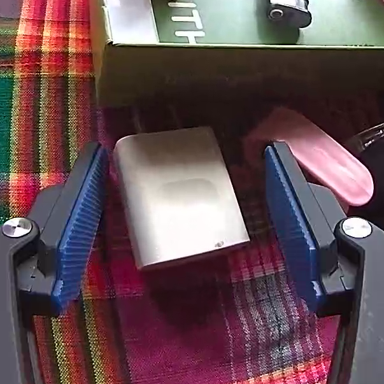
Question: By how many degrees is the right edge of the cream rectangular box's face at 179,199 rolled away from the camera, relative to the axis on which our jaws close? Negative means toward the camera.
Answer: 13

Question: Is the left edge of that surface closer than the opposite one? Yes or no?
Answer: yes

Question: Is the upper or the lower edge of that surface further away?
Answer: upper

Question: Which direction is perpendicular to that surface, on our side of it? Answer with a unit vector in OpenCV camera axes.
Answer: x=0.26, y=-0.32, z=-0.91

